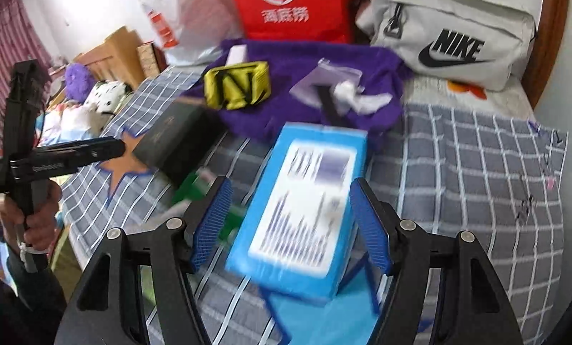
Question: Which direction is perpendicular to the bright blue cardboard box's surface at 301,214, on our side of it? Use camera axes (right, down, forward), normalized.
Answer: [-0.21, -0.47, -0.86]

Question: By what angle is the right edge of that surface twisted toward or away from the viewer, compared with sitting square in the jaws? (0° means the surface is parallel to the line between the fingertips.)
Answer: 12° toward

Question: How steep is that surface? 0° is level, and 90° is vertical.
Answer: 1°

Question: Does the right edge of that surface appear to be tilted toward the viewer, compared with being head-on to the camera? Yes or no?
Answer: yes

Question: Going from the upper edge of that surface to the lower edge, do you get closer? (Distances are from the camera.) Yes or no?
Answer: yes

